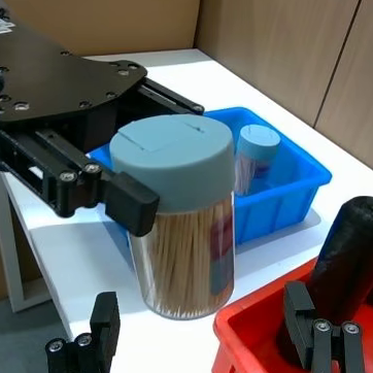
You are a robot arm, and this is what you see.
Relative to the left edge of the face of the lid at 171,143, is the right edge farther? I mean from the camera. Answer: nope
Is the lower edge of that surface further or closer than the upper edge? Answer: closer
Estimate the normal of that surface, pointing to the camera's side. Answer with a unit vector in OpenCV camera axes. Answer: [-0.08, -0.84, -0.54]
